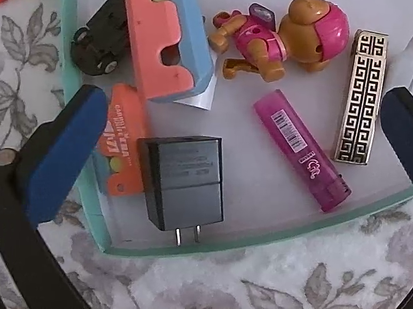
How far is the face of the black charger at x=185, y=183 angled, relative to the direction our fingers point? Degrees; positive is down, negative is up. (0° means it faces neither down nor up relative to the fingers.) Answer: -36
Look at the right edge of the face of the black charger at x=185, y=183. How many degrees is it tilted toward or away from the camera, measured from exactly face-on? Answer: 16 degrees away
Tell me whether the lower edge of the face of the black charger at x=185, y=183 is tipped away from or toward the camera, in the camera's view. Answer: Away
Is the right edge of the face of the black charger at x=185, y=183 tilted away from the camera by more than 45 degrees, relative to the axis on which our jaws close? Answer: No
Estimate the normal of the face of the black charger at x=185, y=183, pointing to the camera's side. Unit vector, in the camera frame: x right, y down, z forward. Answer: (0.33, 0.13, -0.93)
